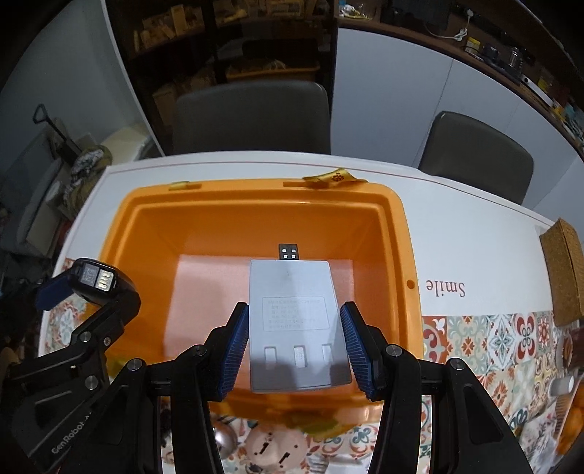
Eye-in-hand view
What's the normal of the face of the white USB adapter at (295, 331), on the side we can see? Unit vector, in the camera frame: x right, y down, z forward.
x=0.04, y=-0.56, z=-0.82

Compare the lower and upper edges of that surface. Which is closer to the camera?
lower

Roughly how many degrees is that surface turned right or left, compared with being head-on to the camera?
3° right

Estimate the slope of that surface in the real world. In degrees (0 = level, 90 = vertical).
7°

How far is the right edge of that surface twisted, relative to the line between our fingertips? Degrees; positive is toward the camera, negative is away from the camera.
-3

